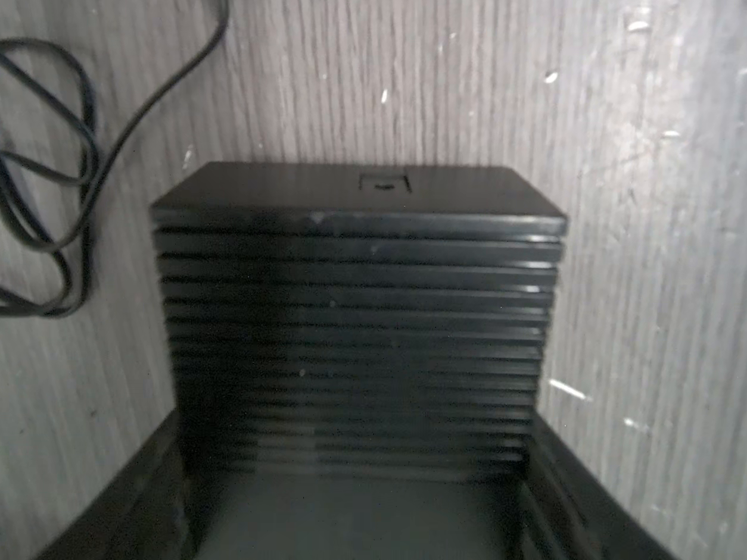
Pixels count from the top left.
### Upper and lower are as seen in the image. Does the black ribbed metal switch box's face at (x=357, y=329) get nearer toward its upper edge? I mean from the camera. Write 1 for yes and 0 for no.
1

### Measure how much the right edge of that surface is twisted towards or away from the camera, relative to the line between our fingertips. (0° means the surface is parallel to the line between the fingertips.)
3° towards

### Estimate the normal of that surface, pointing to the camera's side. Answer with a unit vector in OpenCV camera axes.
(0.02, 0.47, -0.88)

